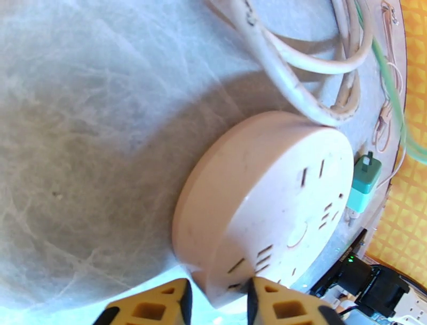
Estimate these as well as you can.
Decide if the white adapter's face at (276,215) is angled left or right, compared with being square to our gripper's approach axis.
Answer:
right
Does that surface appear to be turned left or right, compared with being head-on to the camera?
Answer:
right
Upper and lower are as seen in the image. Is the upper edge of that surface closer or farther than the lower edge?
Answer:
closer
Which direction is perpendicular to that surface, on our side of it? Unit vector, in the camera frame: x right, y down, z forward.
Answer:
[0.54, 0.34, -0.77]
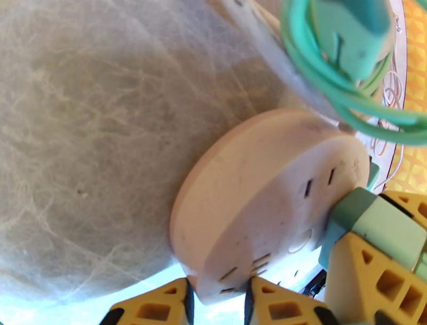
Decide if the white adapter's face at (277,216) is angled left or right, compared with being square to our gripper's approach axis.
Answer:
right
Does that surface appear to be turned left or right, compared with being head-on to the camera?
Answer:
right
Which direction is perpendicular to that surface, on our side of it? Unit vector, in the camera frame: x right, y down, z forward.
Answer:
[0.42, 0.42, -0.80]
